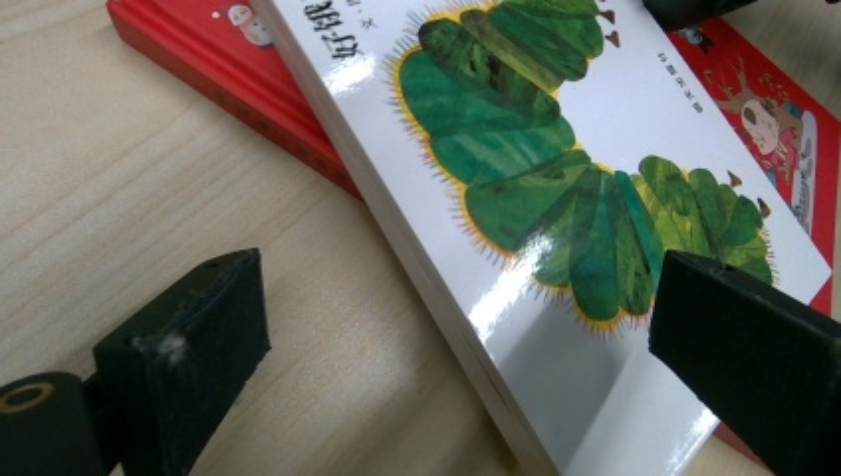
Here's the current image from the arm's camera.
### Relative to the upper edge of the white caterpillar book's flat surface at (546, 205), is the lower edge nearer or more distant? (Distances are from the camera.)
nearer

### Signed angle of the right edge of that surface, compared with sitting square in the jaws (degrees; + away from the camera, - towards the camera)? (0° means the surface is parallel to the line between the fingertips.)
19

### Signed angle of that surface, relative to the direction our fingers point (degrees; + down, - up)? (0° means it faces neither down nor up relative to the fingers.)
-35

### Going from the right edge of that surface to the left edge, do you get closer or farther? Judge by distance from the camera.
closer

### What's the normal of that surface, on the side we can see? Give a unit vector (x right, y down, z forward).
x=0.33, y=-0.28, z=-0.90

